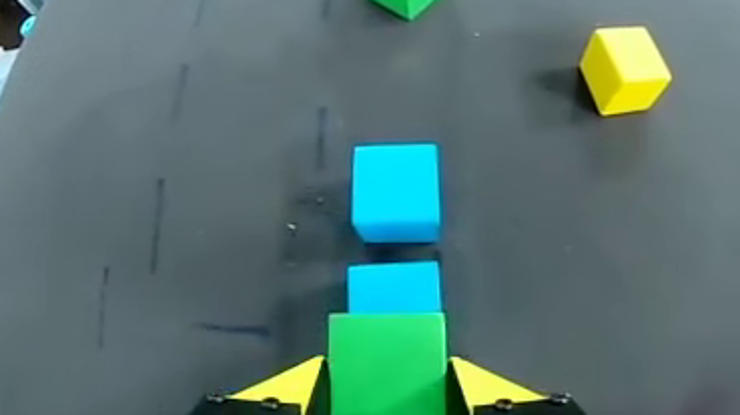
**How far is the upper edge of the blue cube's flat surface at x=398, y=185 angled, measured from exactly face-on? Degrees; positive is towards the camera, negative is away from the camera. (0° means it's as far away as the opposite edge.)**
-21

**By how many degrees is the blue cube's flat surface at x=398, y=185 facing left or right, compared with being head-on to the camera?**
Left by 2 degrees

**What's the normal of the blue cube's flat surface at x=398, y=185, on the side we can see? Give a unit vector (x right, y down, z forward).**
[-0.10, -0.31, -0.95]

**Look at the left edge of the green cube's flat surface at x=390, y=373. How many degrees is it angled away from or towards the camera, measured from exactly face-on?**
Away by 3 degrees

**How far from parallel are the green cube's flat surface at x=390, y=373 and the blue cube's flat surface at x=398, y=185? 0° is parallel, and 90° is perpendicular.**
5 degrees

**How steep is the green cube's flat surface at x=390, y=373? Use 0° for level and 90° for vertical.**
5 degrees

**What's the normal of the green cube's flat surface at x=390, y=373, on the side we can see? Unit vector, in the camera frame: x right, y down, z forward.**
[-0.10, -0.39, -0.91]

